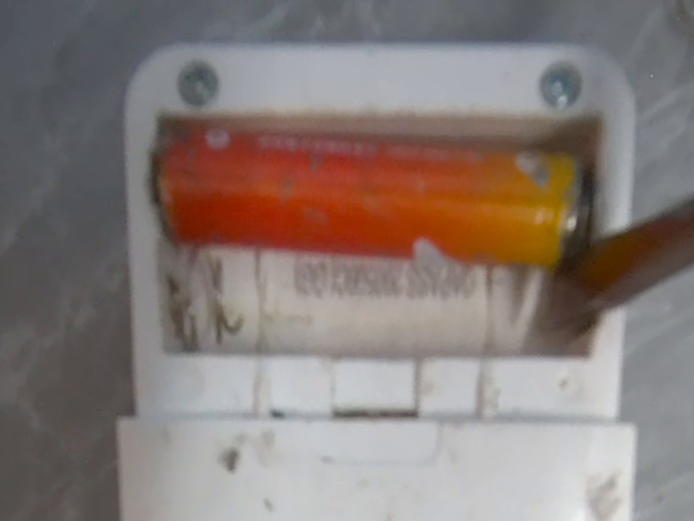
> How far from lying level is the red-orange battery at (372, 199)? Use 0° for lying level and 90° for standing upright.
6 degrees
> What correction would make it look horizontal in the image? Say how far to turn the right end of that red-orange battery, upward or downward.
Turn it up by 5 degrees
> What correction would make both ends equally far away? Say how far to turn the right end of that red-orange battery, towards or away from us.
Turn it away from us by 4 degrees
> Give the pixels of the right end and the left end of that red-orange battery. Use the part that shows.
(587, 218) and (152, 179)
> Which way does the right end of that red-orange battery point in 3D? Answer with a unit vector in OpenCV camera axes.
x=0.99, y=0.07, z=-0.09
